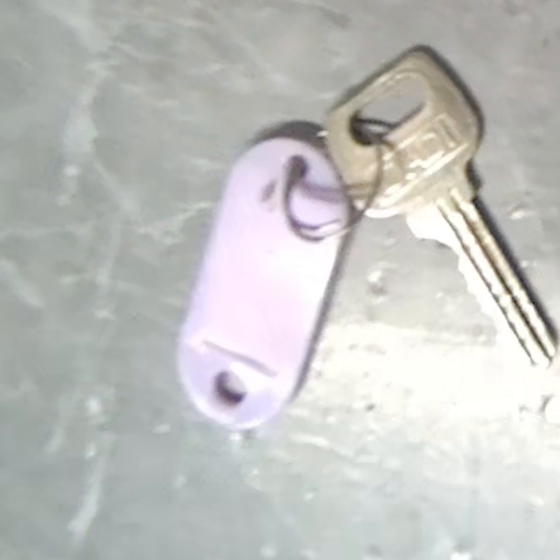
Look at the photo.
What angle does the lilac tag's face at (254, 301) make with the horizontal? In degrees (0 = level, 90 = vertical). 4 degrees.
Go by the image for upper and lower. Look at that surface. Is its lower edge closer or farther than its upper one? Farther.
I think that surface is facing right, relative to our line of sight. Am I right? No.
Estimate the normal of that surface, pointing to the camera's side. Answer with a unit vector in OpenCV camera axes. [-0.49, 0.39, -0.78]
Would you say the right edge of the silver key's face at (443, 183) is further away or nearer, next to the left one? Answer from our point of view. Nearer.
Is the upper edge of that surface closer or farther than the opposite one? Closer.
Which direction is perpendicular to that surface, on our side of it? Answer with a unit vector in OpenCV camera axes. [-0.44, 0.35, -0.83]
